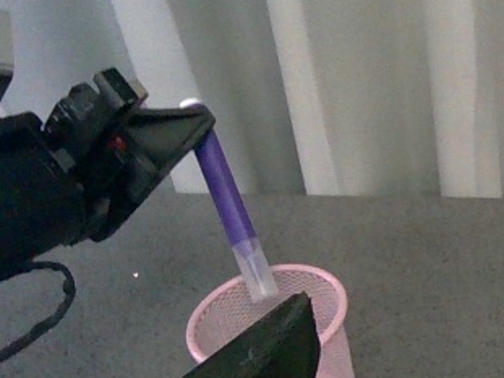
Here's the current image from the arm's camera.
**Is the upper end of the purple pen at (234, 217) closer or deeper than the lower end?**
Closer.

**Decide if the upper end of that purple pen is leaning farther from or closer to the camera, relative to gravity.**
Farther.

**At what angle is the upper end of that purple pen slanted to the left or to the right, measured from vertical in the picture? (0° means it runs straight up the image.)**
21 deg left.

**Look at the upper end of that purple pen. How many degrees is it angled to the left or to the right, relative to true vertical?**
5 deg left.

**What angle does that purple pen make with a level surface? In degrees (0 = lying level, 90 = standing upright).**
75 deg.

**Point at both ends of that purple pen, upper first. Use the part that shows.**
(202, 134) and (266, 299)

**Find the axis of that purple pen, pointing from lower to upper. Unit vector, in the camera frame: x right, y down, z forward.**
x=-0.32, y=-0.92, z=-0.24

